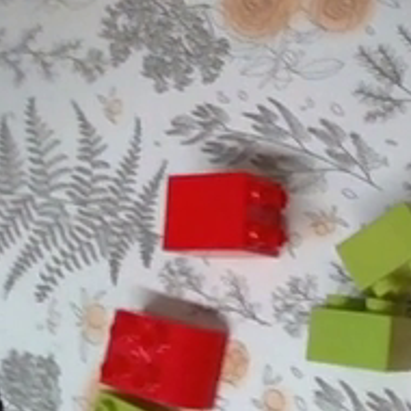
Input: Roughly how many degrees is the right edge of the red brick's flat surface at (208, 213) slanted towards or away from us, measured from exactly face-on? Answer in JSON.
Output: {"direction": "towards", "degrees": 33}
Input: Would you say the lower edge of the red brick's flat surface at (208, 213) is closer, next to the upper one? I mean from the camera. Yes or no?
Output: Yes
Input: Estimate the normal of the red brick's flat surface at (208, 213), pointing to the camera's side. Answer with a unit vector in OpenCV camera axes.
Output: x=-0.54, y=-0.15, z=-0.83
